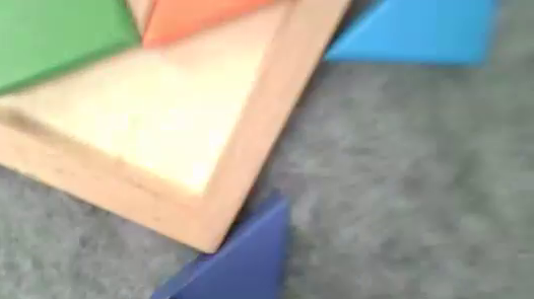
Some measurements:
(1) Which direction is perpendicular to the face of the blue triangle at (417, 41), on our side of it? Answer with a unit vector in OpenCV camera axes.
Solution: x=0.09, y=0.23, z=-0.97
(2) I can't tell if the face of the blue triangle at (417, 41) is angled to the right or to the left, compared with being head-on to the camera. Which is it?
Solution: Right
